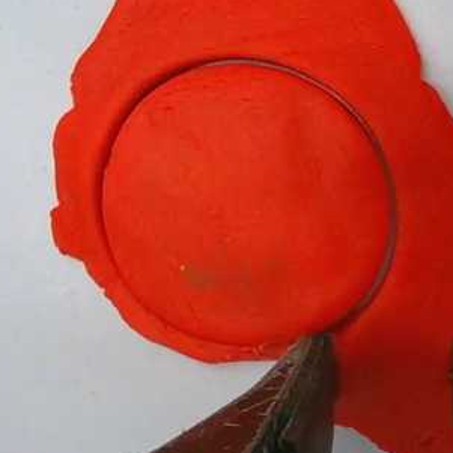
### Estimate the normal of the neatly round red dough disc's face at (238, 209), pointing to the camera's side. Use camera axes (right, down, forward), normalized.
x=-0.33, y=0.13, z=-0.94

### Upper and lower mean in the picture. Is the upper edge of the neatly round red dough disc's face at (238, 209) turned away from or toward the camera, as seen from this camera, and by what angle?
Toward by 6°

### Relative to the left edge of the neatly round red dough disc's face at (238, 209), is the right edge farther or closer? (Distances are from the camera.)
Closer

